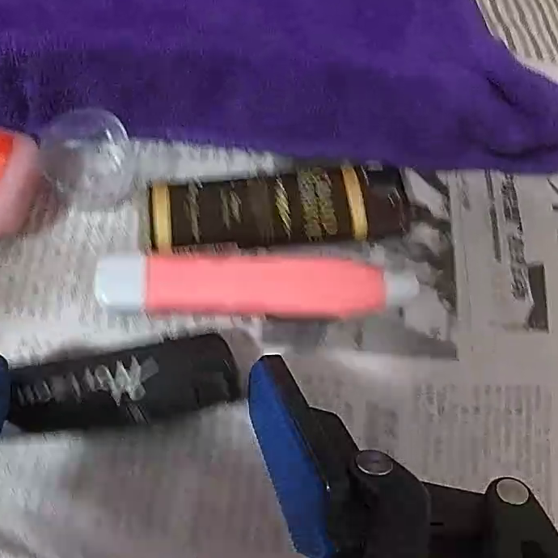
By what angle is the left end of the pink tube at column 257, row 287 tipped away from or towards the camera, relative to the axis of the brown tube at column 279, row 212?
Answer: 1 degree away
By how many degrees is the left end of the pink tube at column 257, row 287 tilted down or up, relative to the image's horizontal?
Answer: 0 degrees
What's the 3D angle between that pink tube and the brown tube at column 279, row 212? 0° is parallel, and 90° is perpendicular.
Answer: 5 degrees
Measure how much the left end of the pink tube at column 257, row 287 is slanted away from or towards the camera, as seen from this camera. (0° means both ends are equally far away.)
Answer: 7 degrees towards
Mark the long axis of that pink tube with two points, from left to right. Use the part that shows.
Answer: column 94, row 284 and column 419, row 286
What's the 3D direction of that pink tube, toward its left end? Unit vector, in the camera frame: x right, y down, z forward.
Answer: (-0.99, -0.01, -0.15)
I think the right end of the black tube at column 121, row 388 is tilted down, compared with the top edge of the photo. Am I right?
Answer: No
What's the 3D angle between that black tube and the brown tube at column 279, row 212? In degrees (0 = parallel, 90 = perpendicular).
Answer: 8 degrees
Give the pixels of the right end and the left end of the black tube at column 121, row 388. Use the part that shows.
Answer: column 237, row 364 and column 5, row 406
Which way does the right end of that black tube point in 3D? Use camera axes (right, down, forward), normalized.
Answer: (0.95, -0.22, 0.21)
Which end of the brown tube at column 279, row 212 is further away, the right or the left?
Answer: Right
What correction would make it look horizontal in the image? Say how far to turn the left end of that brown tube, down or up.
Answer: Turn it 5 degrees up
